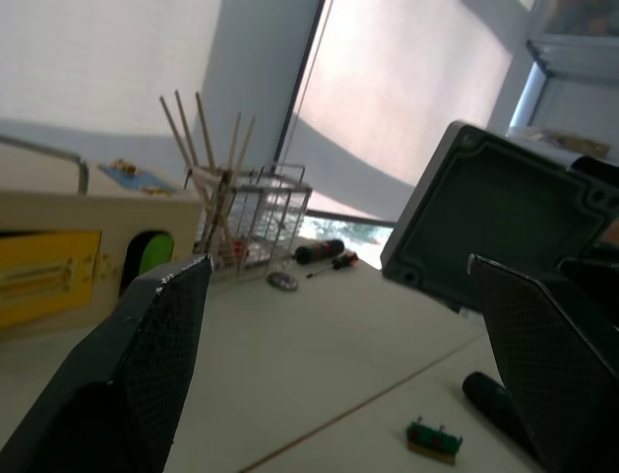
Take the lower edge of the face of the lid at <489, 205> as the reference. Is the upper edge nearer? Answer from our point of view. yes
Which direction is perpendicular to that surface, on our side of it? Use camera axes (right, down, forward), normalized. (-0.06, 0.30, -0.95)
